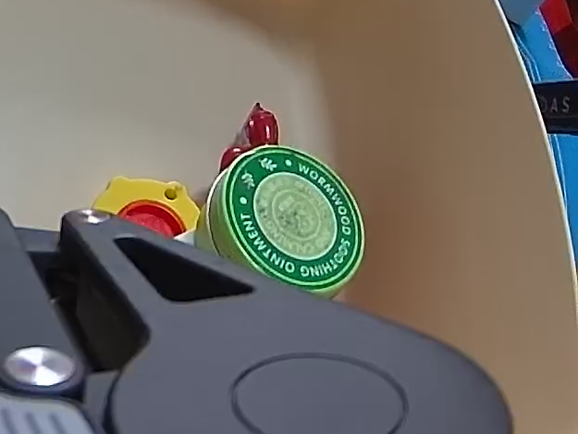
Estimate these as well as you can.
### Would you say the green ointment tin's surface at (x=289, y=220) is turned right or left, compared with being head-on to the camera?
Right.

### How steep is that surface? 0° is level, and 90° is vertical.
6 degrees.

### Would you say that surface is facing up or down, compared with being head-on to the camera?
Up.

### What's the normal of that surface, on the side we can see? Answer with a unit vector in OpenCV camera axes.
x=0.50, y=-0.51, z=-0.70

